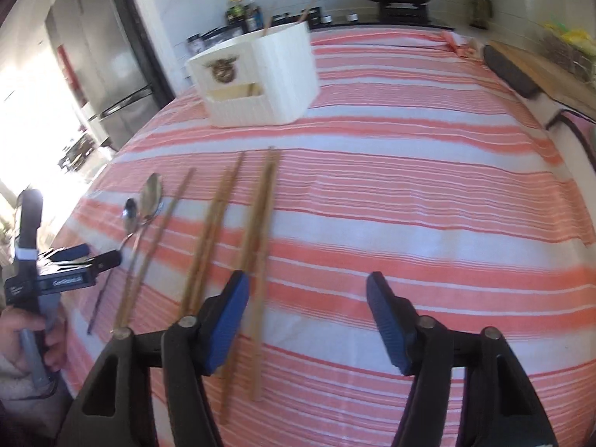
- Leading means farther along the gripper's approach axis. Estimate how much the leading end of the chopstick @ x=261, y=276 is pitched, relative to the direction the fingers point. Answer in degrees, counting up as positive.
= 35
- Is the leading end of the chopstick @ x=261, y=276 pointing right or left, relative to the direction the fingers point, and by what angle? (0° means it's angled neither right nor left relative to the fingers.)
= left by 1°
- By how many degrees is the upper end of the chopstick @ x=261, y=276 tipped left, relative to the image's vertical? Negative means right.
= -5
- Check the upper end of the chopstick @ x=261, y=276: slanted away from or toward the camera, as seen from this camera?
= away
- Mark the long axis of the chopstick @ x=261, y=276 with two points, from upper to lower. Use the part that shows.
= x=276, y=151 and x=254, y=400
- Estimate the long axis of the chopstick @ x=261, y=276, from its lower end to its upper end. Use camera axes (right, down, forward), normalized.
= x=0.01, y=-0.80, z=0.60
